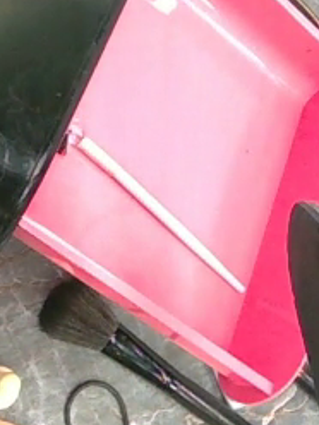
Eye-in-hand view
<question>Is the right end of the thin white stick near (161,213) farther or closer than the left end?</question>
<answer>farther</answer>
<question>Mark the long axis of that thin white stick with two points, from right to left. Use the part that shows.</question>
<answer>(245,291) and (80,138)</answer>
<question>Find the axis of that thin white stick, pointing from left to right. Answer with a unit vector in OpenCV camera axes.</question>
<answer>(0.65, 0.61, 0.45)</answer>
